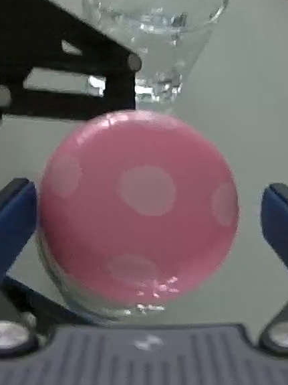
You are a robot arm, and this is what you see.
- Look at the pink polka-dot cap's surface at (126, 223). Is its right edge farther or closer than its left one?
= closer
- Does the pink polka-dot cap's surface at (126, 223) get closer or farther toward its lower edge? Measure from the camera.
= farther
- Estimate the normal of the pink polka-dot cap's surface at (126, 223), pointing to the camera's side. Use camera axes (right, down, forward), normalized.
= (-0.18, 0.27, -0.95)
